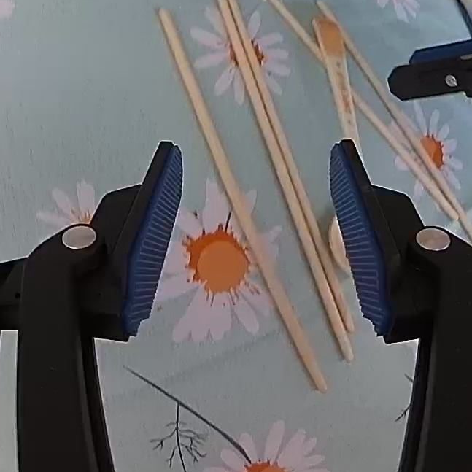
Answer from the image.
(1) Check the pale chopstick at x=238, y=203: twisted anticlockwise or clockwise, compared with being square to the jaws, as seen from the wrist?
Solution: Anticlockwise
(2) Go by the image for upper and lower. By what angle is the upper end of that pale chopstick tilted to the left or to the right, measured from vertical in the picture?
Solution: 23 degrees left
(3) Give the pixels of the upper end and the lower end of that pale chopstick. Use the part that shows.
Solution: x=162, y=8 and x=325, y=391
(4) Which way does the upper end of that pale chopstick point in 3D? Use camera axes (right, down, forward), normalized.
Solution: x=-0.38, y=-0.92, z=-0.04
